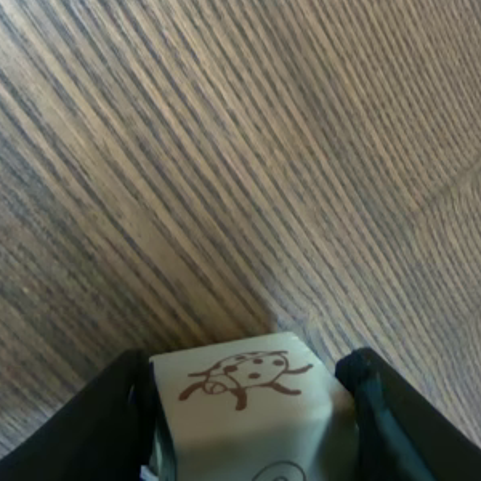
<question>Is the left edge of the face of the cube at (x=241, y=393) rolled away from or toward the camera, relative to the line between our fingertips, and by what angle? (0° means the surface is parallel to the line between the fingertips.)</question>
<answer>Away by 1 degree.</answer>
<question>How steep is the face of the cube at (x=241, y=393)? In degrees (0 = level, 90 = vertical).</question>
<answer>87 degrees.</answer>
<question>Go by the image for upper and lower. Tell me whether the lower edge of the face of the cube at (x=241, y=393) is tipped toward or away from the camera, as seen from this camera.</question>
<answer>Toward.</answer>
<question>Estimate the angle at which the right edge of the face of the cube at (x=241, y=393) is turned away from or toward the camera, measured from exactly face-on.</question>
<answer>Toward by 2 degrees.</answer>
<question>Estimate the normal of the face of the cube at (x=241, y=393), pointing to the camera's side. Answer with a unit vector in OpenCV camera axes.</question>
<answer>[-0.02, -0.95, -0.31]</answer>
